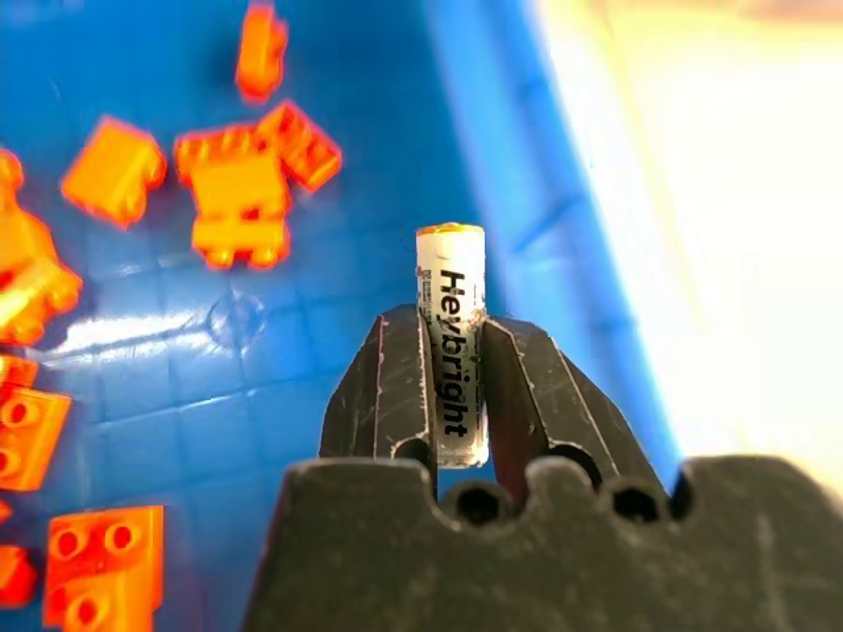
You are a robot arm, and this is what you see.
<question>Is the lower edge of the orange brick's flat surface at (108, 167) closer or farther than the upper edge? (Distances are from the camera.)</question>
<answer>closer</answer>
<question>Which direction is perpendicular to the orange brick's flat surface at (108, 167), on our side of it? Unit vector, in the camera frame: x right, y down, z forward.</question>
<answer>x=0.16, y=-0.27, z=-0.95</answer>
